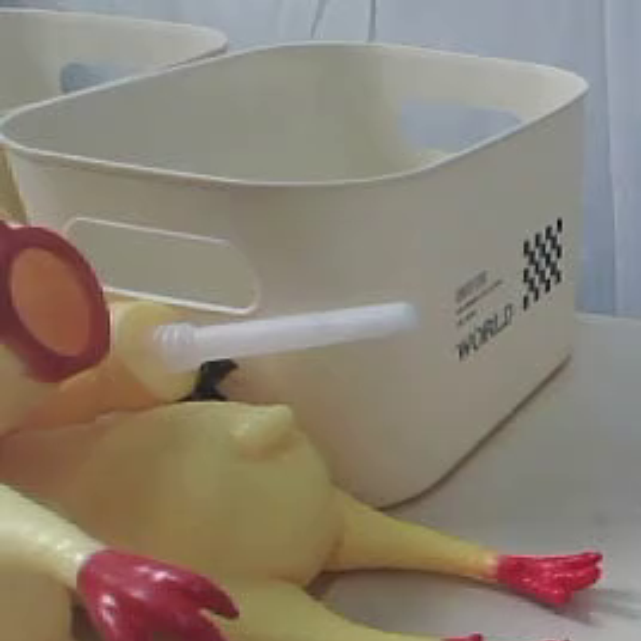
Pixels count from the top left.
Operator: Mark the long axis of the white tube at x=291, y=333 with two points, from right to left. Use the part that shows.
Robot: x=417, y=317 and x=155, y=350
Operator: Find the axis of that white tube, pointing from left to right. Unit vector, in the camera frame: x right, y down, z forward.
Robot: [0.92, -0.15, -0.35]
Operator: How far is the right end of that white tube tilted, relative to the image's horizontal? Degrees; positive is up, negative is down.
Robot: 7
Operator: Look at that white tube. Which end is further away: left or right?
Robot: Left.
